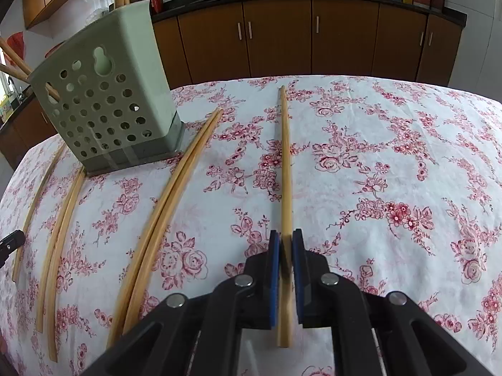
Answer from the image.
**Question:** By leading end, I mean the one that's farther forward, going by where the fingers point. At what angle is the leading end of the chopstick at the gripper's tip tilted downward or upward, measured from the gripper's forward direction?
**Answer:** 36 degrees up

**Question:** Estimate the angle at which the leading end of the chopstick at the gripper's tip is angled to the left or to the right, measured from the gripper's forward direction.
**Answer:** 0 degrees

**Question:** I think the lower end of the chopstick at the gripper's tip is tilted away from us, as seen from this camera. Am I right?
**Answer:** nope

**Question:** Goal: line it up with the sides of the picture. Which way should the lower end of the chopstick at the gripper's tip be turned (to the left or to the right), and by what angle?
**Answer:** 0 degrees

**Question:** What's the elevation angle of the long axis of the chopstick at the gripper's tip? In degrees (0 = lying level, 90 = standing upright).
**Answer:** 0 degrees

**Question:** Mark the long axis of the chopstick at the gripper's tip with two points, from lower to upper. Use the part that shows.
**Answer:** (286, 347) and (285, 85)

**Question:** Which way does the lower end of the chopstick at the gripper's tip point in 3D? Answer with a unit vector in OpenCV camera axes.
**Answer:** x=-0.10, y=0.78, z=-0.62

